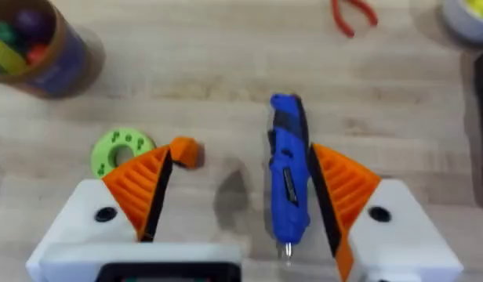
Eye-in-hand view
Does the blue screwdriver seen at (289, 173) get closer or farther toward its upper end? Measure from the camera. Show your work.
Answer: Ends: upper (289, 93); lower (288, 258)
Axis, lower to upper (right, down, forward): [0.06, -0.96, 0.29]
Result: Farther
